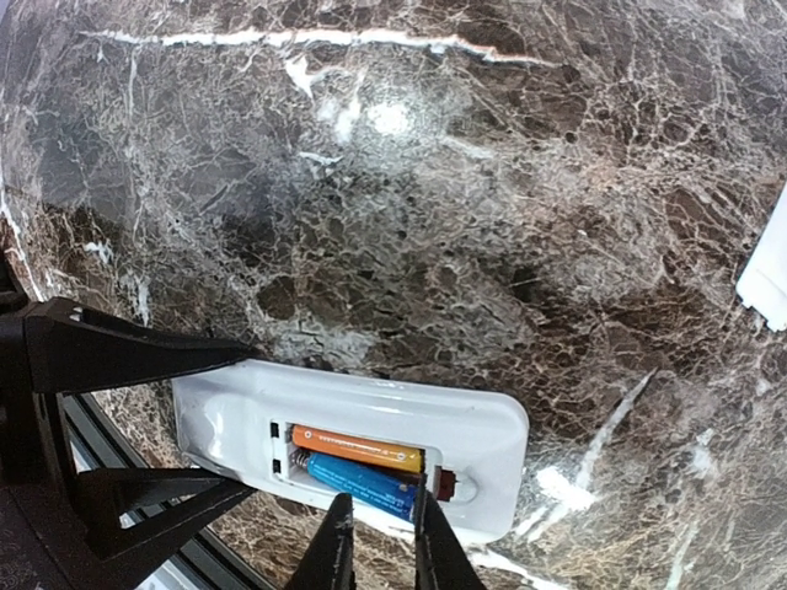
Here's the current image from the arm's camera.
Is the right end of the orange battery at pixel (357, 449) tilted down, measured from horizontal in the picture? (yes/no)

yes

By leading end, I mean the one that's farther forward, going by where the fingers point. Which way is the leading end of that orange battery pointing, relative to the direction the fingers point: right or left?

left

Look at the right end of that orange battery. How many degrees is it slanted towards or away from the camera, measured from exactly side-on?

20° towards the camera

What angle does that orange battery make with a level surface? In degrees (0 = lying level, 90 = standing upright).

1°

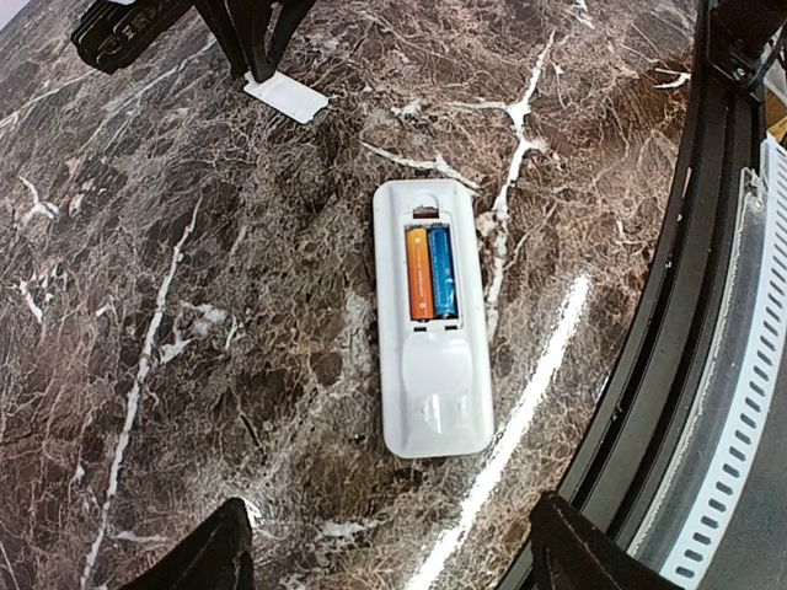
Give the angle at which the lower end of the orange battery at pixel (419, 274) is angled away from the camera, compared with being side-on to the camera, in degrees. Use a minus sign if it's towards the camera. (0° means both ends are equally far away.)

-17

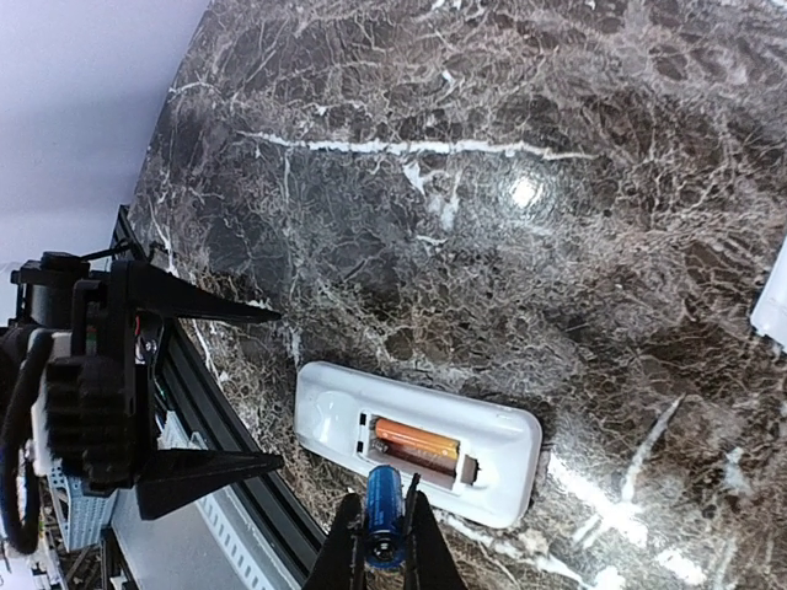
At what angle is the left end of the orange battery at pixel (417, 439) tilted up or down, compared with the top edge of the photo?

16° up

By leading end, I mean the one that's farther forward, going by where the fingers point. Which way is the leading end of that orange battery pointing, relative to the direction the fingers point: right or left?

left

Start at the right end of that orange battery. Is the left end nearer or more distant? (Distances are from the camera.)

more distant

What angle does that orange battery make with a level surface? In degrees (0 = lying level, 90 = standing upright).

0°

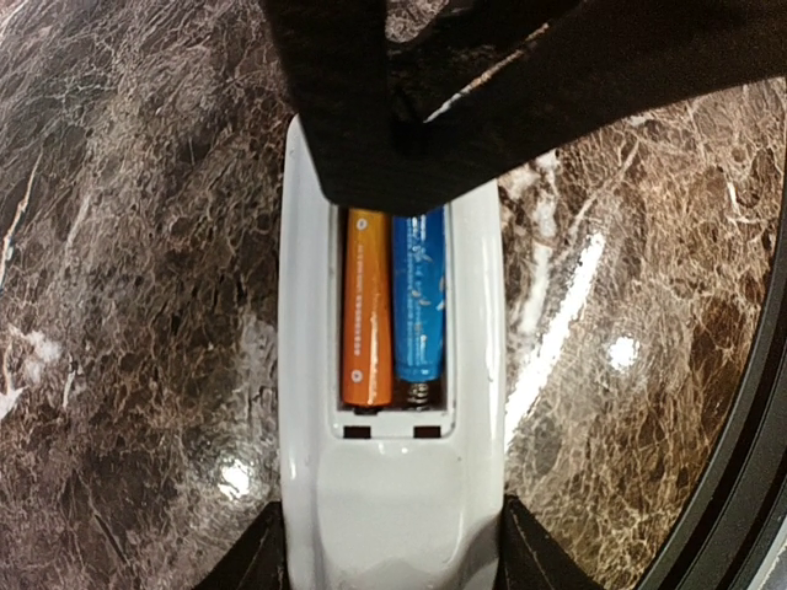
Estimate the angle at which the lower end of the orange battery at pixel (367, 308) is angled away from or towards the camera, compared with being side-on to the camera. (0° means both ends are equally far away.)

6° towards the camera

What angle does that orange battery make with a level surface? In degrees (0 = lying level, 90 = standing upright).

0°

